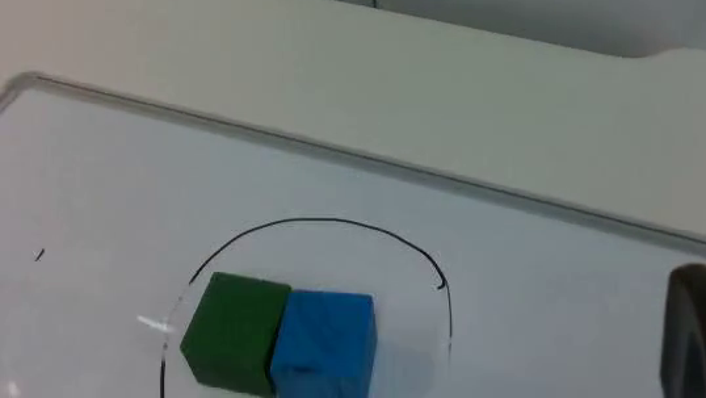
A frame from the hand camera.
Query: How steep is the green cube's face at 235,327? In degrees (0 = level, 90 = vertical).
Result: 2°
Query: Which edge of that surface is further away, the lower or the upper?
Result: upper
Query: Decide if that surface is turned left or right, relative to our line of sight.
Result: left
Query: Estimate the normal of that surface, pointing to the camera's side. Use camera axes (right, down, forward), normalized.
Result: (-0.10, -0.60, -0.79)
